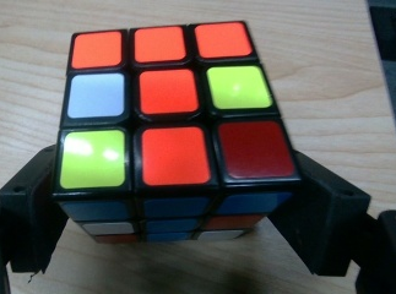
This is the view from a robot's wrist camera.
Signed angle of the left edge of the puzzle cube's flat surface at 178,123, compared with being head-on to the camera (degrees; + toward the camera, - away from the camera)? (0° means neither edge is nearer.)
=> 5
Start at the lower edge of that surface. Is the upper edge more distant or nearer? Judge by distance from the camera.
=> more distant
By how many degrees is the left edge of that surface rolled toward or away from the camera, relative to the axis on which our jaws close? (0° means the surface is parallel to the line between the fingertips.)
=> 4° away
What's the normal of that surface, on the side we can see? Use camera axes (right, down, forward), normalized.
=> (0.14, -0.48, -0.86)
